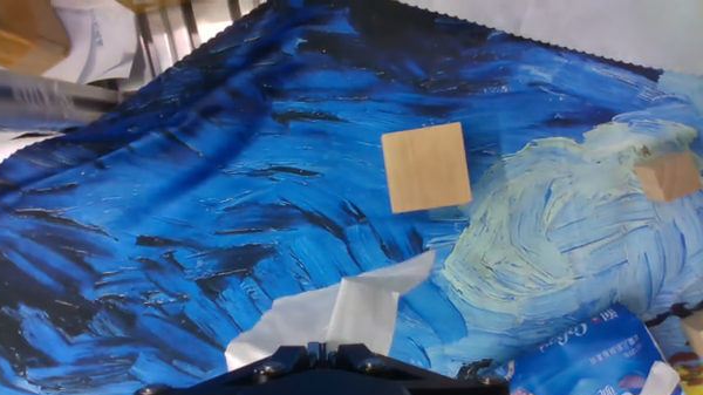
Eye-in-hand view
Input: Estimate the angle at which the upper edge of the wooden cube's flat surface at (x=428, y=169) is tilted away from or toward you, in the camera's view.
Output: 2 degrees toward me
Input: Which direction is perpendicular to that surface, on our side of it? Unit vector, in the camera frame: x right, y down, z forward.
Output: x=-0.04, y=0.09, z=-1.00
